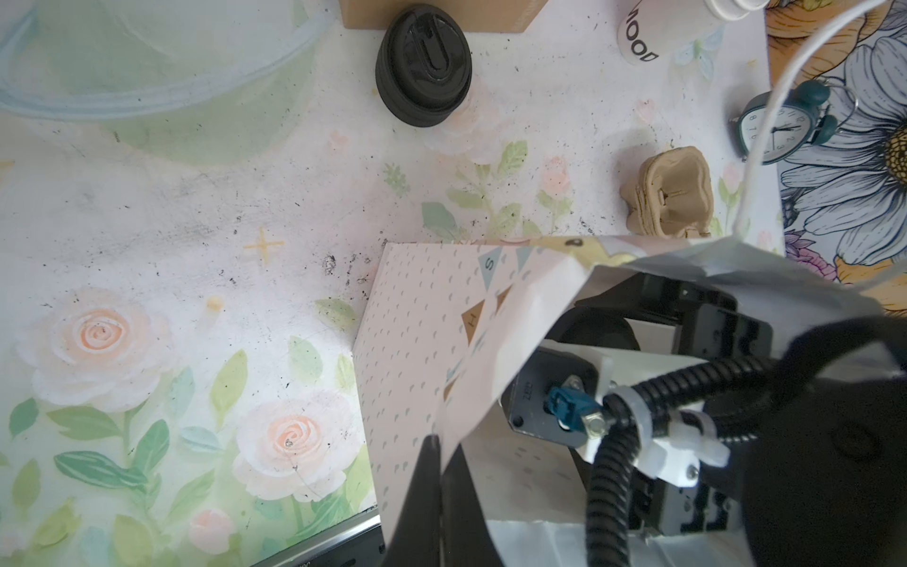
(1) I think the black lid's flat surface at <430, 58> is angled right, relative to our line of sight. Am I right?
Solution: yep
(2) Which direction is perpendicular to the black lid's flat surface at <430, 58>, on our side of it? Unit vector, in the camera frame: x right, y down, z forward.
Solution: x=0.42, y=0.15, z=-0.90
